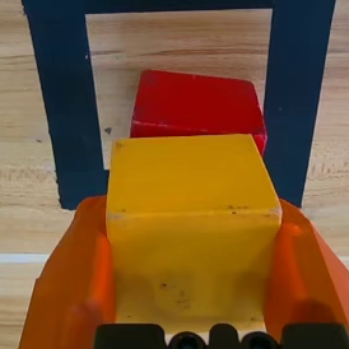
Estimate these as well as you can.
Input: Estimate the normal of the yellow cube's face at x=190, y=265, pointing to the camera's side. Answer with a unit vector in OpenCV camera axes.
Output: (0.03, 0.54, -0.84)
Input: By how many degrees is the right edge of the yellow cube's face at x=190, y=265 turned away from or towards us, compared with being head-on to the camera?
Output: 4° away
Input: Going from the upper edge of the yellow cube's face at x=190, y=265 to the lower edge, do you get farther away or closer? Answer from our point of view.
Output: farther away
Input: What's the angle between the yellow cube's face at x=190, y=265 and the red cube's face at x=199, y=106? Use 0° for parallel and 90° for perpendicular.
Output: 90°
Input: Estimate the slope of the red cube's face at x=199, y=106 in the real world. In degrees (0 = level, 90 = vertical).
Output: 89°
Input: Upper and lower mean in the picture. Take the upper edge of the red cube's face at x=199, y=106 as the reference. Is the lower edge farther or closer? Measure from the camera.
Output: closer
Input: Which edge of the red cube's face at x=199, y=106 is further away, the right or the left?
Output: right
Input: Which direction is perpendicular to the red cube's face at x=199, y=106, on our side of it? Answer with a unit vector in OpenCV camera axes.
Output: (0.09, -0.83, -0.54)
